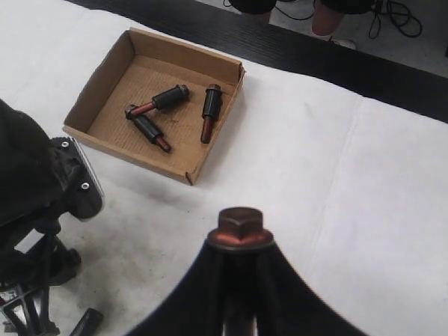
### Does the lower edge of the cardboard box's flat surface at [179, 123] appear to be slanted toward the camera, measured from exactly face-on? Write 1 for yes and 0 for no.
1

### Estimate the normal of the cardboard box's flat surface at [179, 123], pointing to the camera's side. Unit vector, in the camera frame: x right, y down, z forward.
x=-0.06, y=-0.36, z=-0.93

